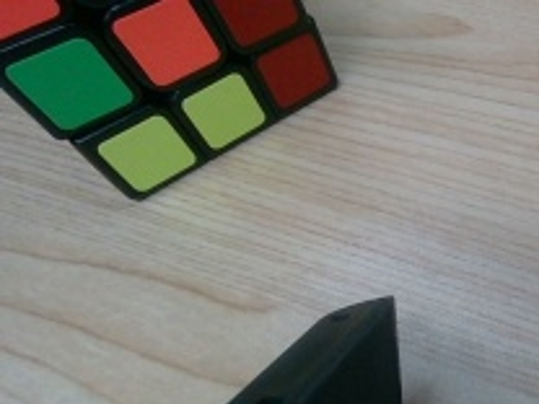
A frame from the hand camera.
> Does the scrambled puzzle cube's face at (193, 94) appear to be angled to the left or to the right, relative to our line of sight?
To the right.
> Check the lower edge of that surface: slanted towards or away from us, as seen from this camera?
Away from us.
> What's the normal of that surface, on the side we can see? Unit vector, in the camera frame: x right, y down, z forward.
(0.42, 0.54, -0.73)
